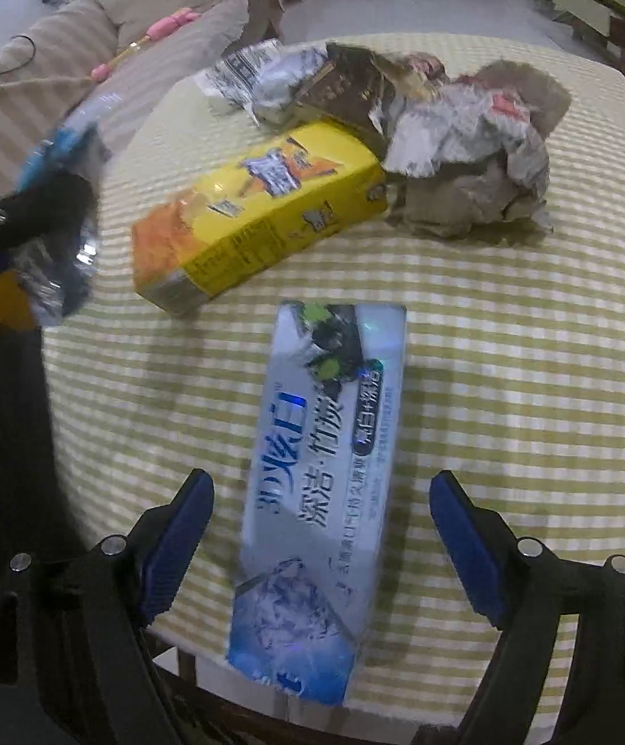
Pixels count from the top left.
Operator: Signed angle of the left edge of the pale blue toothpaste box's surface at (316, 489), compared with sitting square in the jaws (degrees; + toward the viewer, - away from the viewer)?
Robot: -15
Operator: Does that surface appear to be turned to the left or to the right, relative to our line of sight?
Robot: To the left.
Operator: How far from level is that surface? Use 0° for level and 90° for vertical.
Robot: 1°.
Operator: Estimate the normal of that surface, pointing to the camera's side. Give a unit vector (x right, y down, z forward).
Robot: [-0.27, -0.26, -0.93]
